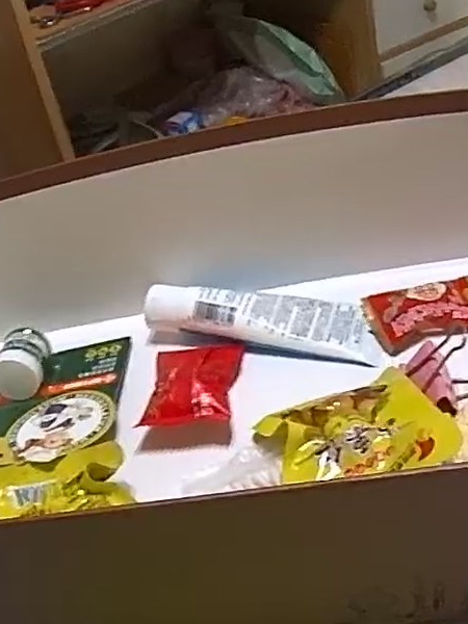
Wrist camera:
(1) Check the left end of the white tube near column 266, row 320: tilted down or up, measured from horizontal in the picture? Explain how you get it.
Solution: Ends: left column 145, row 301; right column 387, row 341
Result: Up.
